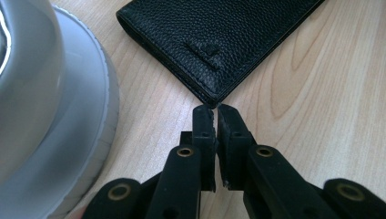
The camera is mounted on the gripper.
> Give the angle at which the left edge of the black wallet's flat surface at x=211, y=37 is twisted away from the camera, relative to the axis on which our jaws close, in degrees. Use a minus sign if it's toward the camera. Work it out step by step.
Normal (right, down, forward): x=0.02, y=-0.32, z=-0.95
Line between the fingertips: x=1.00, y=0.00, z=0.00
Result: -1
